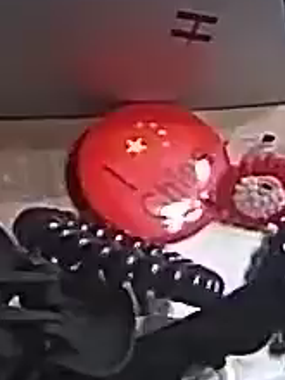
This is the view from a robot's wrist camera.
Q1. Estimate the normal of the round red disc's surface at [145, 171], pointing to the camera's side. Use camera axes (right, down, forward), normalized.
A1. (0.27, -0.40, -0.88)

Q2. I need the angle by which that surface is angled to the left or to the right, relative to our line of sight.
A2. 17° to the right

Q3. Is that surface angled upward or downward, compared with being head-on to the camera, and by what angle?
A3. 25° upward

